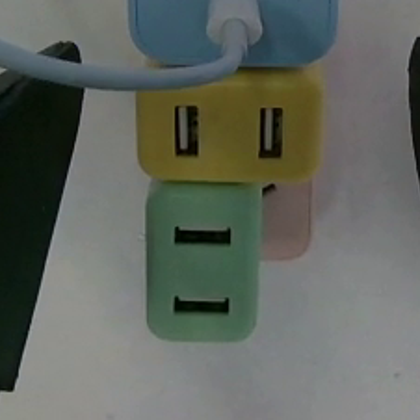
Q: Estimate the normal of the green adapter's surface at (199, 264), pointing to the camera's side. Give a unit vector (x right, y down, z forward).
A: x=-0.06, y=0.53, z=-0.84
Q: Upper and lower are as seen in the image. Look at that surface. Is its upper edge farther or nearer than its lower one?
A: Nearer
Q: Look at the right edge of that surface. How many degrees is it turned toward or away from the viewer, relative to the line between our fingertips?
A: 2 deg away from the viewer
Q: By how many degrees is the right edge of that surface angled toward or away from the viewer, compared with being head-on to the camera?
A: 5 deg toward the viewer
